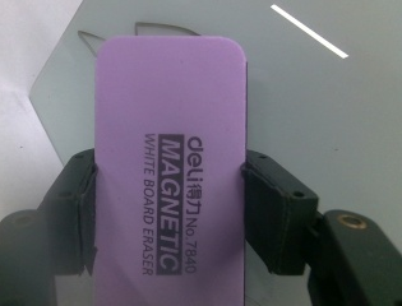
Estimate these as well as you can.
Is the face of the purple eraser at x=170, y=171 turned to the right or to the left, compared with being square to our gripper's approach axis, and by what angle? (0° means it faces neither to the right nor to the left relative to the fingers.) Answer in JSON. {"direction": "left", "degrees": 3}
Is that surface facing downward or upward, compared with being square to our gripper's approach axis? up
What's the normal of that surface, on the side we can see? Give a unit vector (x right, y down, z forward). (0.16, -0.04, -0.99)
